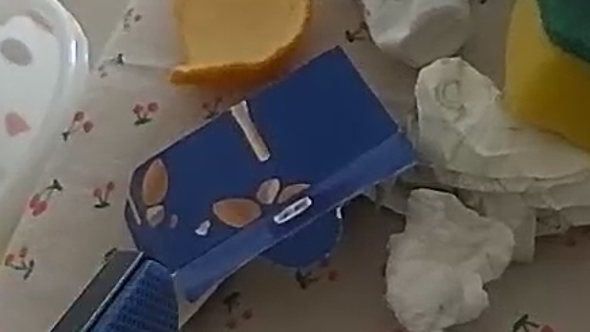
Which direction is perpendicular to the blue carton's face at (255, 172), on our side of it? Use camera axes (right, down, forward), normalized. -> x=-0.35, y=-0.50, z=-0.79
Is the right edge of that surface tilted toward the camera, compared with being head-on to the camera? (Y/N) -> Y
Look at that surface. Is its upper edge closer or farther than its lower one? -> Farther.
